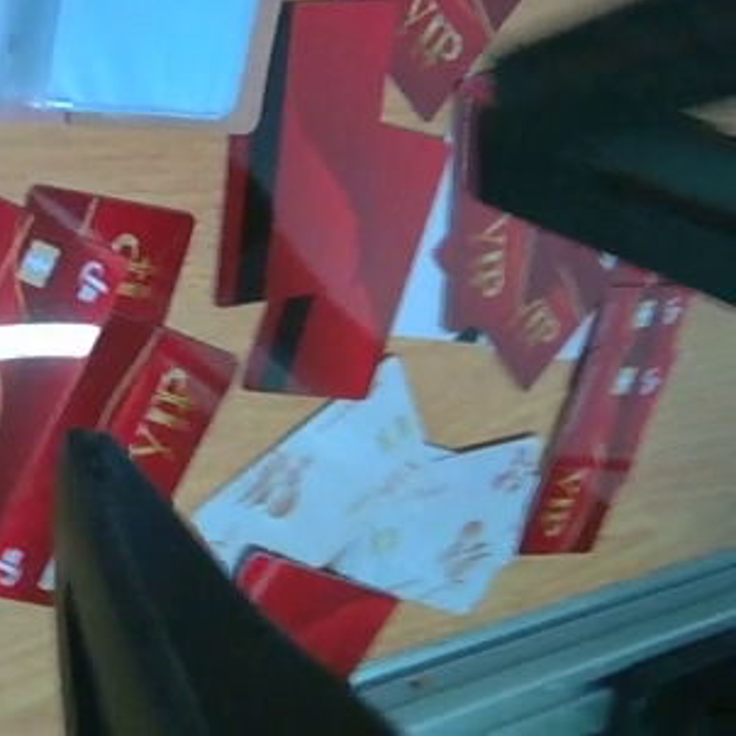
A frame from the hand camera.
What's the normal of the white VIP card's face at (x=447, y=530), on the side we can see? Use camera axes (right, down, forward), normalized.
x=0.71, y=0.40, z=-0.58
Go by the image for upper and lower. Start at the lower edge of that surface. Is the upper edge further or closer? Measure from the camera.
closer
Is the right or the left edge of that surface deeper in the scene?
right
